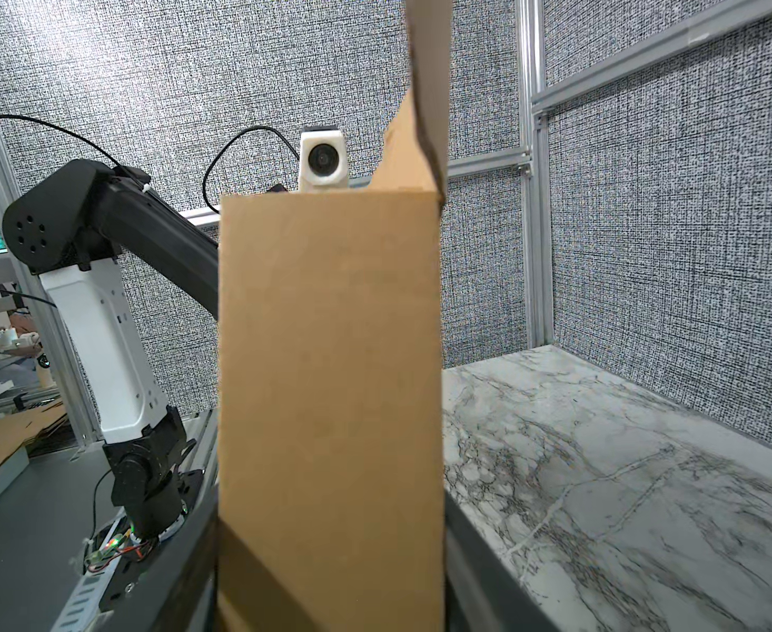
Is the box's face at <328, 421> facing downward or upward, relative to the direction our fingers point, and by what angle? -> 29 degrees upward.
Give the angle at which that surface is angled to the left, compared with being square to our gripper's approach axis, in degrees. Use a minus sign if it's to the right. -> 5
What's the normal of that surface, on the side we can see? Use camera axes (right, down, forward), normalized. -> (0.08, -0.01, -1.00)
